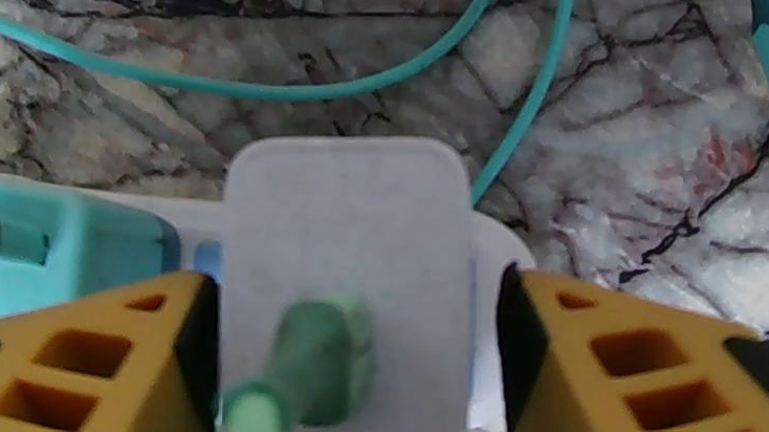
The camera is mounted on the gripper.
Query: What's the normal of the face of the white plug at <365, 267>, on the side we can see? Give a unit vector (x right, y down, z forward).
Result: (-0.06, 0.00, -1.00)
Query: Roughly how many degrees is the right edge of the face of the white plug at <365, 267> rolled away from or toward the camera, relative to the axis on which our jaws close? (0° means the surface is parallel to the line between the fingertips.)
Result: toward the camera by 4 degrees
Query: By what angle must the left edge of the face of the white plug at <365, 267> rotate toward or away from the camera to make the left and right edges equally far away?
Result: turn it toward the camera by 5 degrees
